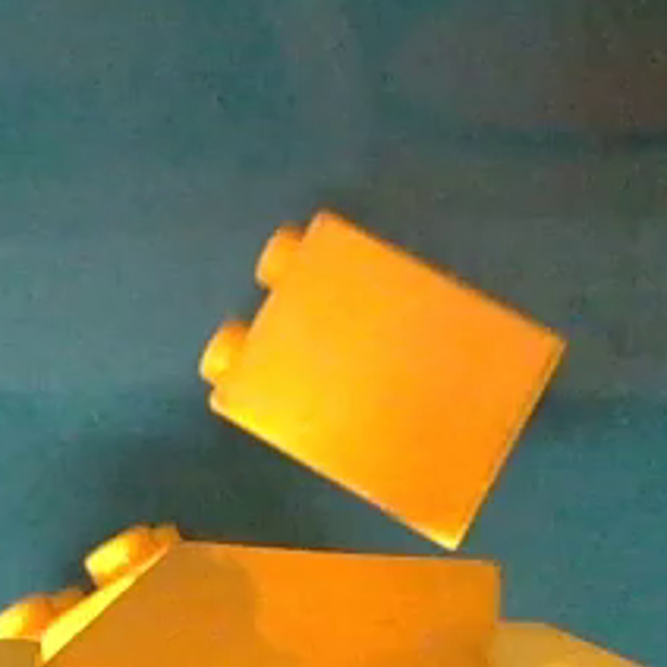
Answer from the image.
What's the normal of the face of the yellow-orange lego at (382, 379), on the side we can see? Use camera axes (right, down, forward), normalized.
[-0.08, -0.13, -0.99]
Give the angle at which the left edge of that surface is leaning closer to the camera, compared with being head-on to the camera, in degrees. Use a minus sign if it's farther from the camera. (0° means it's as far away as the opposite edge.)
-3
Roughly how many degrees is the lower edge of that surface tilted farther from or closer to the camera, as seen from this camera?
Closer to the camera by 6 degrees
